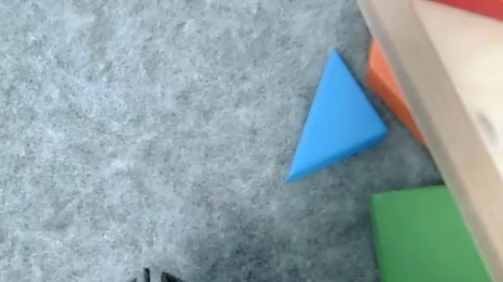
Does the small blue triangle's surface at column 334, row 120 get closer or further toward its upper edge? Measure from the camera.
Further.

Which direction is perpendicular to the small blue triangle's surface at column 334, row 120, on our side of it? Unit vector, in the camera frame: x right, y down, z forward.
(-0.17, -0.28, -0.95)

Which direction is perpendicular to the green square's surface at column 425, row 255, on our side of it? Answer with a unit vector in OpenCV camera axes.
(-0.16, -0.27, -0.95)

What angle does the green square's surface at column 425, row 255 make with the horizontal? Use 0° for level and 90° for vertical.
3 degrees.

